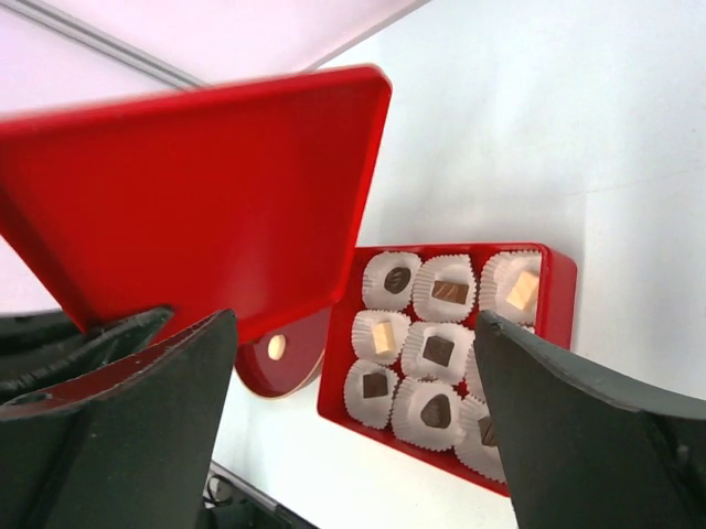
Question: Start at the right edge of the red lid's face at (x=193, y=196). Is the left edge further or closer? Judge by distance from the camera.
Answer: Closer

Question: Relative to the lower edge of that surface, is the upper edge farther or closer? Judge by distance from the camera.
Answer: Closer

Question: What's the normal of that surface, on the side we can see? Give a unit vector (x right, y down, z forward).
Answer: (0.45, 0.76, -0.48)

